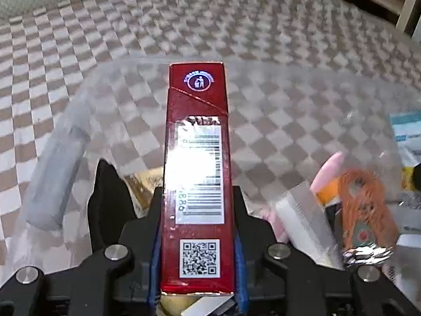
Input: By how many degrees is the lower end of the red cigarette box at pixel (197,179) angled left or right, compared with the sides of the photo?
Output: 1° right
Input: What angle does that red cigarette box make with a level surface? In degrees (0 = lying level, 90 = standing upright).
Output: 14°
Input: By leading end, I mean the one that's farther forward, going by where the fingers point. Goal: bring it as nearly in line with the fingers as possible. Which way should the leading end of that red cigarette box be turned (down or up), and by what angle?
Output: Turn it 44° down
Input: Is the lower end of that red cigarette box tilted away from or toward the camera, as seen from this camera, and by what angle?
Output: 23° toward the camera
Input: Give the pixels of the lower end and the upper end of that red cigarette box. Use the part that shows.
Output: (200,294) and (195,62)
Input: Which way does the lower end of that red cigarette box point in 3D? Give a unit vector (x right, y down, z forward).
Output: (0.04, 0.92, -0.39)
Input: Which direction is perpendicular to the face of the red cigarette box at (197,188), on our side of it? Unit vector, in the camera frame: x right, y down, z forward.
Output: (0.03, -0.39, -0.92)
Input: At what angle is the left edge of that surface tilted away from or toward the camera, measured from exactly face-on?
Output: 0°
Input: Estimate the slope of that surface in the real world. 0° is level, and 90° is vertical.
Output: 16°
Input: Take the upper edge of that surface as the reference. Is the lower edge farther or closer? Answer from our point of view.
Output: Closer
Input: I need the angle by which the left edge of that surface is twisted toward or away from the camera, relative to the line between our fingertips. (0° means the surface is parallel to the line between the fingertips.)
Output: 2° away from the camera
